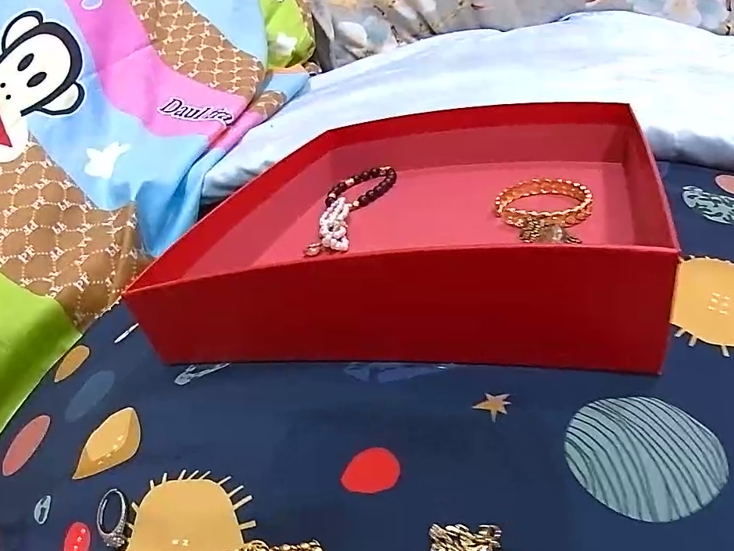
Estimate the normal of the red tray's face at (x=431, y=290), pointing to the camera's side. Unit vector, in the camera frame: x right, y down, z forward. [-0.36, 0.55, -0.76]
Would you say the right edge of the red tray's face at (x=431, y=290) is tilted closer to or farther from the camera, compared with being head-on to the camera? Closer.
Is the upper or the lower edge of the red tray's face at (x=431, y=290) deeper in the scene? Lower.
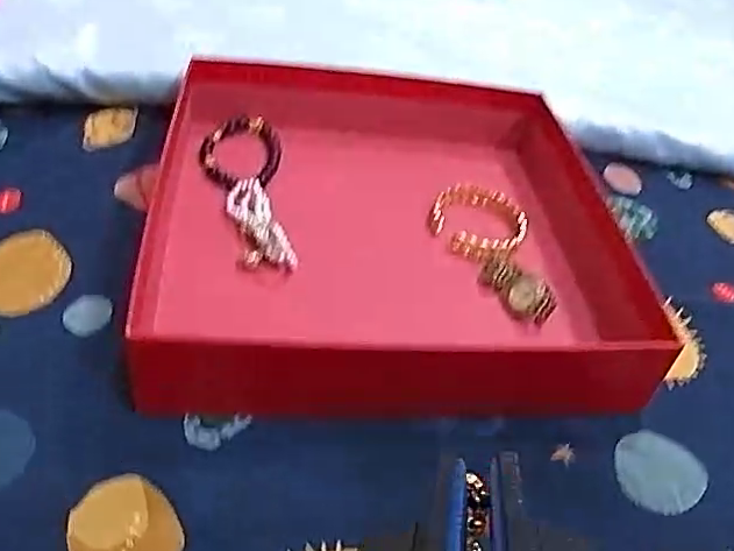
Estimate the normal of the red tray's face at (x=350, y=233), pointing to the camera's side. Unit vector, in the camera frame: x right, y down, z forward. [0.15, -0.72, -0.67]
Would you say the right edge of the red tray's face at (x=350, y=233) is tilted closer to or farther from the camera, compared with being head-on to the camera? Farther.
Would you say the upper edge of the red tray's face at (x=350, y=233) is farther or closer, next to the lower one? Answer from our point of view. Farther.
